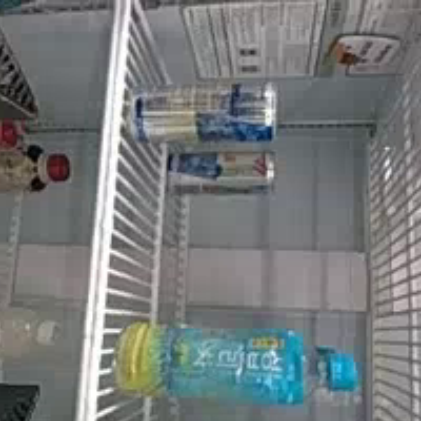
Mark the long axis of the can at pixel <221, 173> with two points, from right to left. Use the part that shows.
<274, 172> and <169, 173>
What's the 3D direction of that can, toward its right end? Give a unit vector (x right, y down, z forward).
[0.99, 0.00, -0.10]
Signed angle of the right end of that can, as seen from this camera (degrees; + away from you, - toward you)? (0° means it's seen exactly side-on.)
-5
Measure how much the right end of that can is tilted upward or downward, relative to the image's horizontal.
1 degree up
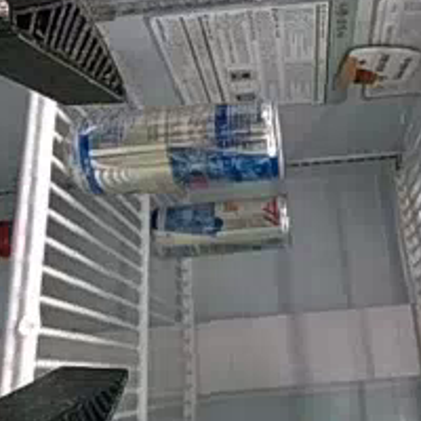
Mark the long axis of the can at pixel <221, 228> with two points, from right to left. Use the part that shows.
<287, 221> and <153, 236>
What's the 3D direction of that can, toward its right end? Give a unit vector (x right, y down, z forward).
[0.98, -0.11, -0.15]
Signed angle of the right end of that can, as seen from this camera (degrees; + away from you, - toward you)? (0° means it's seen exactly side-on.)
-8
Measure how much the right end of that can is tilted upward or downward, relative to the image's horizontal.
6 degrees up
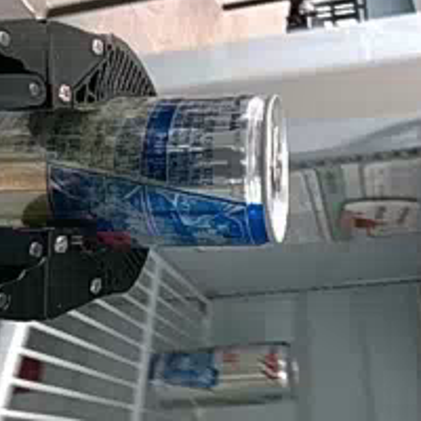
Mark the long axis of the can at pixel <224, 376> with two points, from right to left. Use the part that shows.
<296, 369> and <148, 383>
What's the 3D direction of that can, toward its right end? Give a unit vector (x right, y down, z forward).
[0.95, -0.12, -0.28]
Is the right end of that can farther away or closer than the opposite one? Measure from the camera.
Closer
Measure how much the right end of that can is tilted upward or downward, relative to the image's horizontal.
6 degrees up
